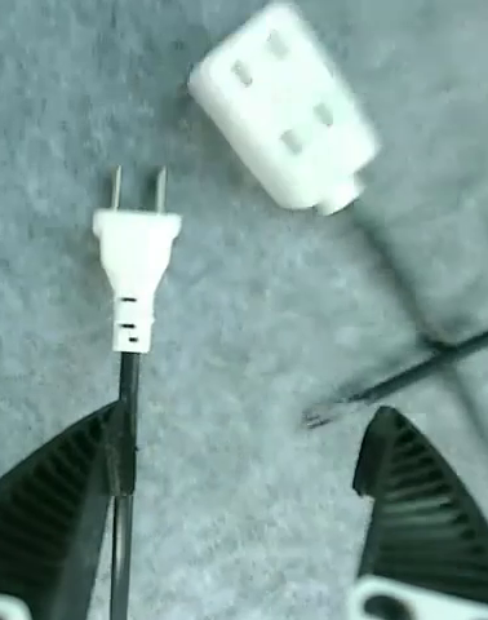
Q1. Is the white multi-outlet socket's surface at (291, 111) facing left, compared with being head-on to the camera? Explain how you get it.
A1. Normal (right, down, forward): [0.24, 0.19, -0.95]
Result: No.

